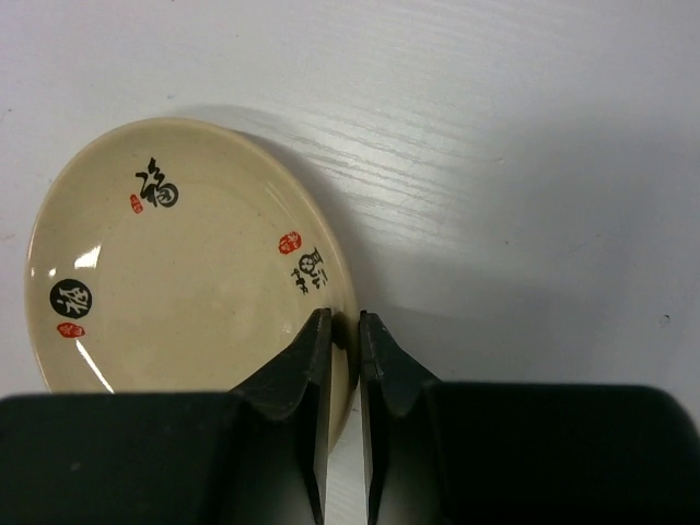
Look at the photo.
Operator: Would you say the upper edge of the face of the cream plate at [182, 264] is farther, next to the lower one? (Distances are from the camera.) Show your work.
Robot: Normal (right, down, forward): (-0.23, 0.23, -0.95)
Result: no
